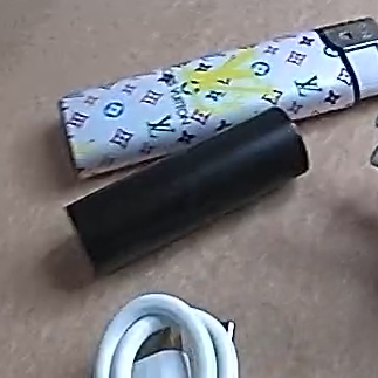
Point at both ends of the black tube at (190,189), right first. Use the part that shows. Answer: (299,134) and (81,246)
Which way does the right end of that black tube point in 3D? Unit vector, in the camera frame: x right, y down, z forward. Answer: [0.88, -0.45, 0.16]
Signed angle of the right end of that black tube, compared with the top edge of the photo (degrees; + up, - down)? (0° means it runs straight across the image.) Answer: 27
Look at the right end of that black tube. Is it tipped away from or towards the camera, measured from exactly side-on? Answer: away
